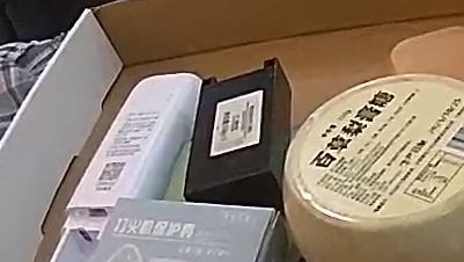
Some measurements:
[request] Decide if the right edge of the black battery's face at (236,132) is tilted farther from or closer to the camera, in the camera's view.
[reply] closer
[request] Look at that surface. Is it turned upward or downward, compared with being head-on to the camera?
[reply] up
